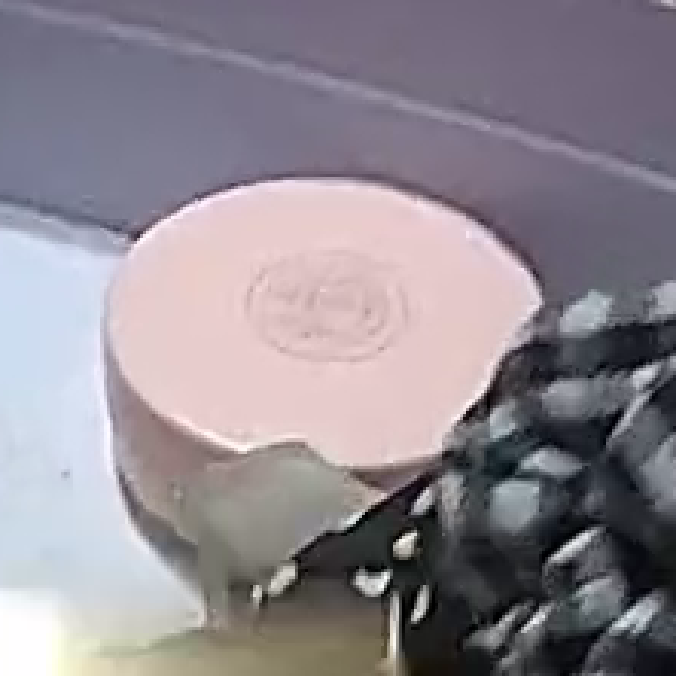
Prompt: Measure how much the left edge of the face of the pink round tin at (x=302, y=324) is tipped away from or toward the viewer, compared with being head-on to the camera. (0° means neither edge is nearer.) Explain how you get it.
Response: Normal (right, down, forward): (0.05, -0.75, -0.66)
Result: toward the viewer by 3 degrees

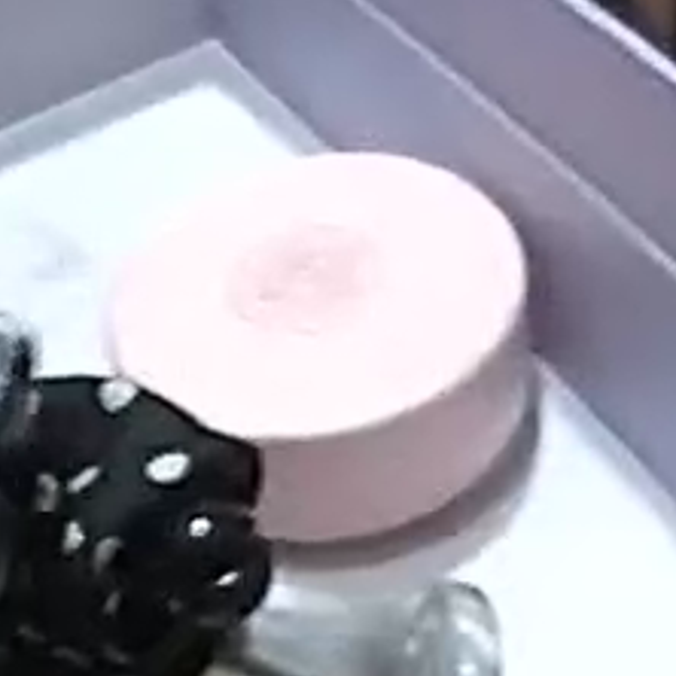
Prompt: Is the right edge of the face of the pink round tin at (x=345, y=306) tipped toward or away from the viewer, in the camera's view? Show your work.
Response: Normal (right, down, forward): (-0.13, -0.71, -0.69)
Result: toward the viewer

